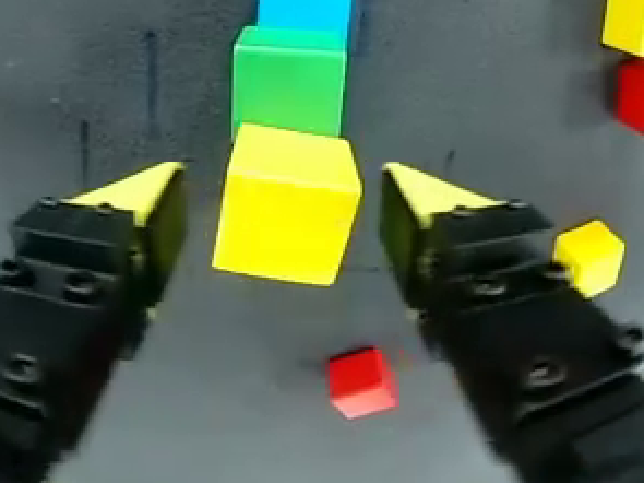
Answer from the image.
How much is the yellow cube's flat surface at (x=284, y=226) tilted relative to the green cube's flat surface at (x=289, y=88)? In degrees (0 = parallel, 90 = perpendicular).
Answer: 0°
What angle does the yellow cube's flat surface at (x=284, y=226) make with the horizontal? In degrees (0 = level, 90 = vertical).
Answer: 1°
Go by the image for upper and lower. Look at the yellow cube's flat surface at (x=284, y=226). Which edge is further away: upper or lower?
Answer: The lower edge
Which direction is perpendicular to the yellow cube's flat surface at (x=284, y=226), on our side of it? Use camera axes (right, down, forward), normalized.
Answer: x=0.05, y=0.59, z=-0.81
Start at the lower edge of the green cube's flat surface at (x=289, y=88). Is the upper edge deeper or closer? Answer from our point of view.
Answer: Closer
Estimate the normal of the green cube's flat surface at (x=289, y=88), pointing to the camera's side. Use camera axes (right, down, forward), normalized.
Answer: x=0.05, y=0.58, z=-0.81
